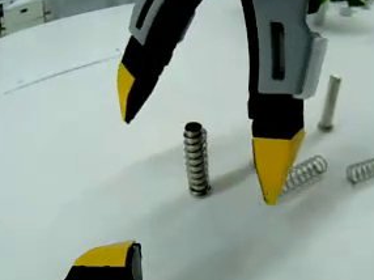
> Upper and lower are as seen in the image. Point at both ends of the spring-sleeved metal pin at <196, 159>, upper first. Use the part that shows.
<193, 122> and <200, 197>
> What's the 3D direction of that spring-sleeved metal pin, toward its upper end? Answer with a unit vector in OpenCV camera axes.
[-0.07, -0.79, -0.60]
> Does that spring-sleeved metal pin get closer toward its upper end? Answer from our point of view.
yes
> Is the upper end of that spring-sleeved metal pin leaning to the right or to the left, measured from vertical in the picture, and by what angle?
left by 5 deg
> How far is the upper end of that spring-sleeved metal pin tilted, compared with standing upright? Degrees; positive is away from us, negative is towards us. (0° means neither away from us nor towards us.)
0
